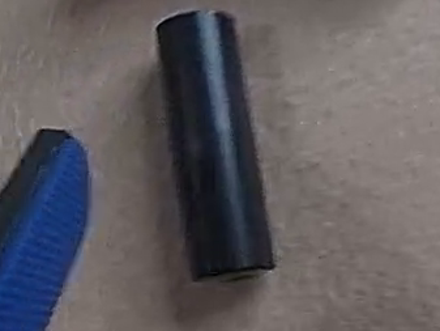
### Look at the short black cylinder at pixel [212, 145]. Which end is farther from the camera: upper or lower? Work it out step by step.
Ends: upper [197, 11]; lower [230, 278]
Axis, lower to upper (right, down, forward): [-0.12, -0.98, 0.15]
Result: upper

